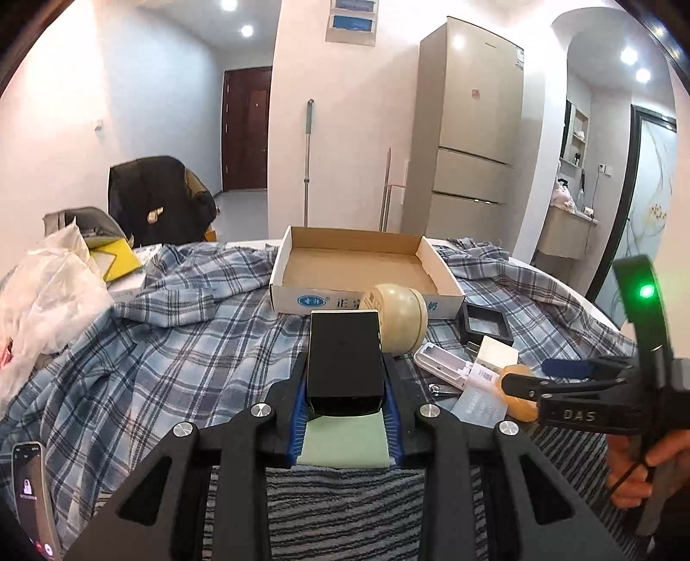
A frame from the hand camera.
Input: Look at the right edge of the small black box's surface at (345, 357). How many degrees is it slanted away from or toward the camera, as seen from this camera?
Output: 0°.
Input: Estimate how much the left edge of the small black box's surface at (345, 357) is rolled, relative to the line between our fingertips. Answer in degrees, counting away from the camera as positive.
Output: 1
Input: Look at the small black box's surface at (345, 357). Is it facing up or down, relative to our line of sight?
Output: Up.
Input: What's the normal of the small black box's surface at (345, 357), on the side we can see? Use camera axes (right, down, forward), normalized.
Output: (0.00, -0.72, -0.70)
